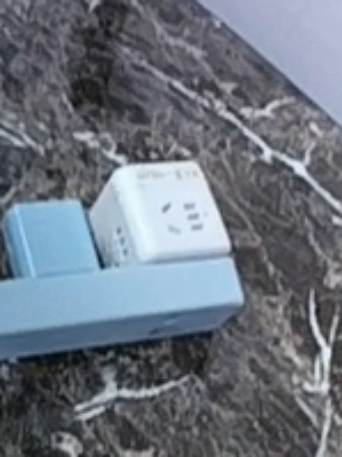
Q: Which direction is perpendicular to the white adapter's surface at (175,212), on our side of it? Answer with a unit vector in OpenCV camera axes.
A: [0.38, -0.49, -0.79]
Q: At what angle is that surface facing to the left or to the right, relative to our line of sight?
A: To the right by 26°.
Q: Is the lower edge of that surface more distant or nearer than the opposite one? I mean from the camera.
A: Nearer.
